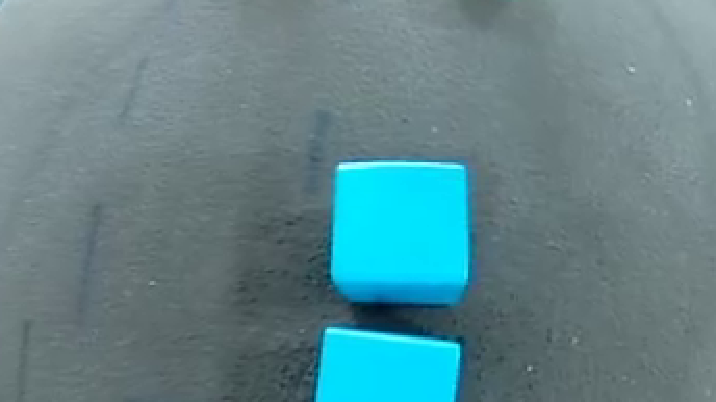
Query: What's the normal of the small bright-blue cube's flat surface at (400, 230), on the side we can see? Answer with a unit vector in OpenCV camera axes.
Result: x=-0.08, y=-0.38, z=-0.92
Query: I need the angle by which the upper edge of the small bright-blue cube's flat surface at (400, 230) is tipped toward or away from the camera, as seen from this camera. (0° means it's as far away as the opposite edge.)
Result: away by 19°
